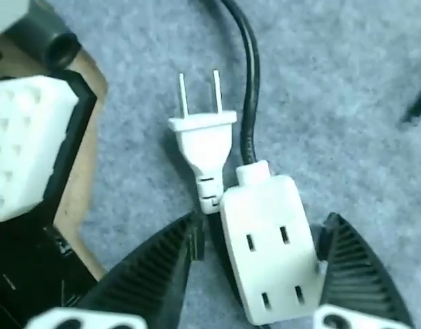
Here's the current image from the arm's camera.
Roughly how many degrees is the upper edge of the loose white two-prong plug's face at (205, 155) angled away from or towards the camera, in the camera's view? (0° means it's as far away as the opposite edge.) 12° towards the camera
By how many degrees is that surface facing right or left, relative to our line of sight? 7° right
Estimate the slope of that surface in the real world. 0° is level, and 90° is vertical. 20°
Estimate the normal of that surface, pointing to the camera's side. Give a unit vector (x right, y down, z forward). [0.14, 0.24, -0.96]
